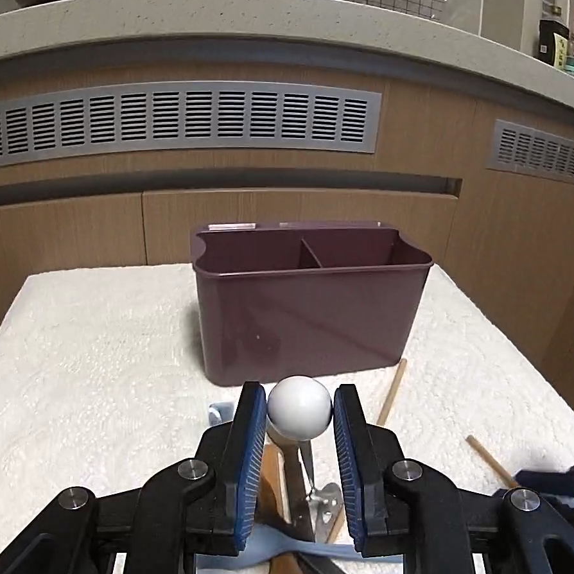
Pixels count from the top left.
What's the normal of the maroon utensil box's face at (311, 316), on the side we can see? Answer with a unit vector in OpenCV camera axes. (0.24, 0.53, -0.82)
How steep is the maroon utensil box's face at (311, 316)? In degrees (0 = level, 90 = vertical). 89°.
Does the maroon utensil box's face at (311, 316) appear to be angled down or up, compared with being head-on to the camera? Down.
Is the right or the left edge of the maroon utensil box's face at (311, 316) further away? Right.
